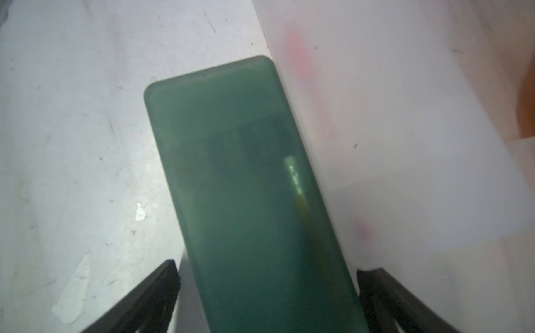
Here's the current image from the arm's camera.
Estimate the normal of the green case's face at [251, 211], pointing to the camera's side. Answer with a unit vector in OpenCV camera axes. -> [0.14, -0.15, -0.98]
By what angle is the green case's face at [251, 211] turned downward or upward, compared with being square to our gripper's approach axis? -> Up by 36°
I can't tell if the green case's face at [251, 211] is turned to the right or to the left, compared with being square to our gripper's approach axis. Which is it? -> Right
